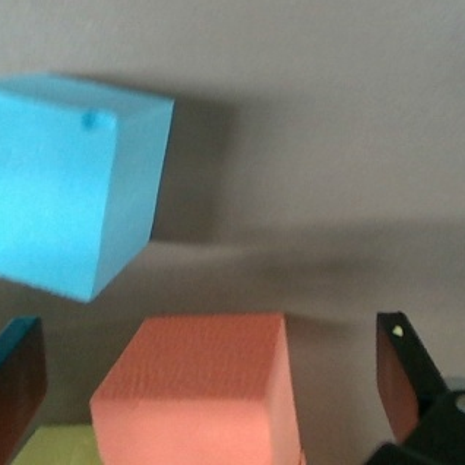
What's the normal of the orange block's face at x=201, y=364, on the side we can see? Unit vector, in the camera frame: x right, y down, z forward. [-0.08, -0.97, -0.25]
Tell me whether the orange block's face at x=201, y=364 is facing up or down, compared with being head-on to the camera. Up.
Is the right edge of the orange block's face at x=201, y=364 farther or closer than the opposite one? Closer.
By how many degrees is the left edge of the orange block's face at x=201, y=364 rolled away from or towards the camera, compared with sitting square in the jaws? Away by 4°.
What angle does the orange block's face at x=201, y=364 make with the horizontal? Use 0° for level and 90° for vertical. 87°.
